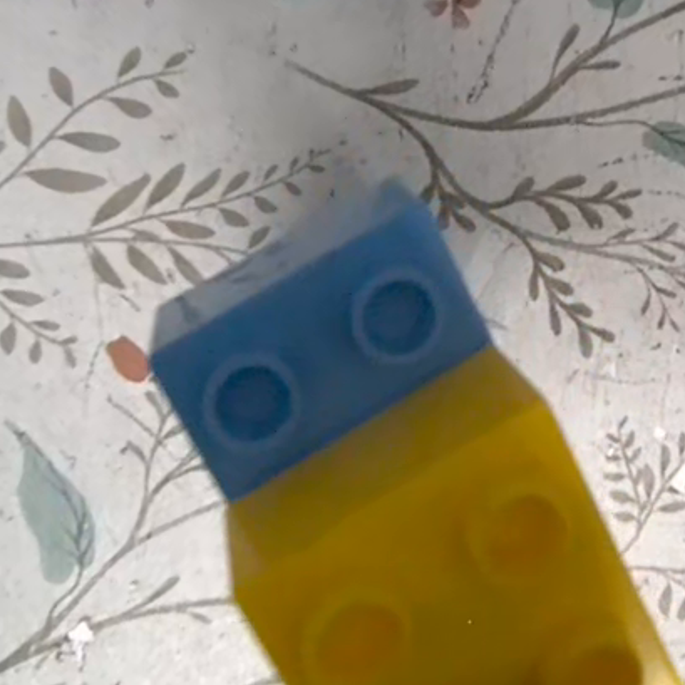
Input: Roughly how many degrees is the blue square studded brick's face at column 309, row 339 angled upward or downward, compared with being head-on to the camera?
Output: Down by 9 degrees.
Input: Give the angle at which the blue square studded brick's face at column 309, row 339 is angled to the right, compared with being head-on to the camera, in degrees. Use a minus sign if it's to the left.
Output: -4
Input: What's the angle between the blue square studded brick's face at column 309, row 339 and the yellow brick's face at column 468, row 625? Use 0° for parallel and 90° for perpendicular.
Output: 1 degree.
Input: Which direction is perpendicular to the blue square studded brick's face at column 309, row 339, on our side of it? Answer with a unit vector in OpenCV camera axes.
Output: [-0.03, 0.15, -0.99]
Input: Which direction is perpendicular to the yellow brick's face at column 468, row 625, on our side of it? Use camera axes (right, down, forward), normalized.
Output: [-0.05, 0.15, -0.99]
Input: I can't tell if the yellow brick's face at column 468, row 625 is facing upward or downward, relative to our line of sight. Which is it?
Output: Down.
